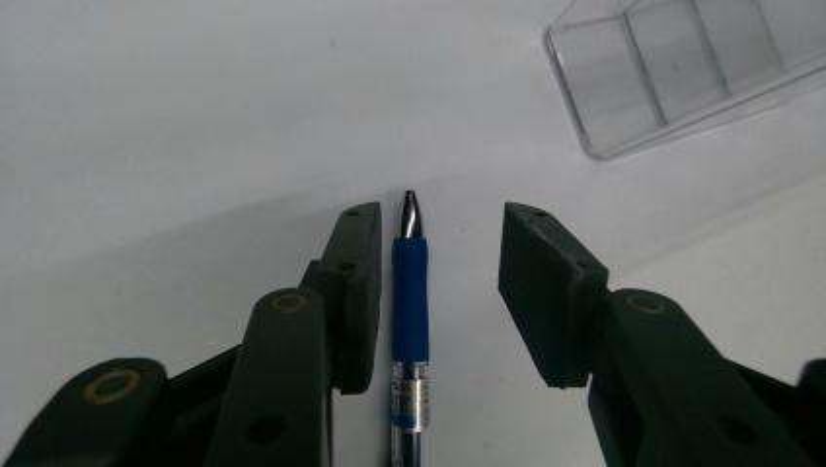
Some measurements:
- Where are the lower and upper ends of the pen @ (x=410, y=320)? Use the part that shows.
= (x=409, y=466) and (x=411, y=191)
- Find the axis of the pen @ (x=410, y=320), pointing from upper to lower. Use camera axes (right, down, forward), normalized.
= [0.00, 0.99, -0.13]
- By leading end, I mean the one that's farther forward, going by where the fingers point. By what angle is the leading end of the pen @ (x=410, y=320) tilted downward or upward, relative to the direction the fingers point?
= Upward by 65 degrees
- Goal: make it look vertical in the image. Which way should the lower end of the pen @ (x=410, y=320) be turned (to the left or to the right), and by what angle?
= 0 degrees
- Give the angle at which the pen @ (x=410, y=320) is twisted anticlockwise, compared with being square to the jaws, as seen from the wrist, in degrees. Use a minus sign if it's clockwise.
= 0
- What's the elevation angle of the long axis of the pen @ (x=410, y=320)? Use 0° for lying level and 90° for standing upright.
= 0 degrees
